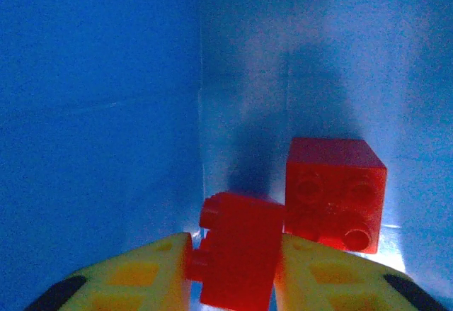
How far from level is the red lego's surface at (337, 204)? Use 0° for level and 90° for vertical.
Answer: 4°
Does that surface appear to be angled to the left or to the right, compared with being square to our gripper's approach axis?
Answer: Left
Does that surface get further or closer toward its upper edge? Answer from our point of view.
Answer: Closer
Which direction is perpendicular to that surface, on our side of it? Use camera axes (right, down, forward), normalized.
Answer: (-0.31, 0.23, -0.92)
